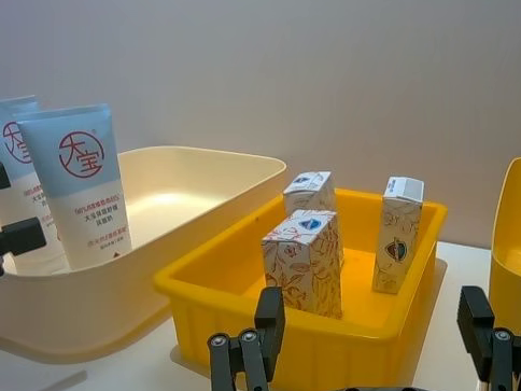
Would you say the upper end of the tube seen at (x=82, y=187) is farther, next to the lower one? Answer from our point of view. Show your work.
Ends: upper (x=63, y=107); lower (x=101, y=264)
Axis, lower to upper (right, down, forward): [-0.03, -0.91, -0.42]
Result: no

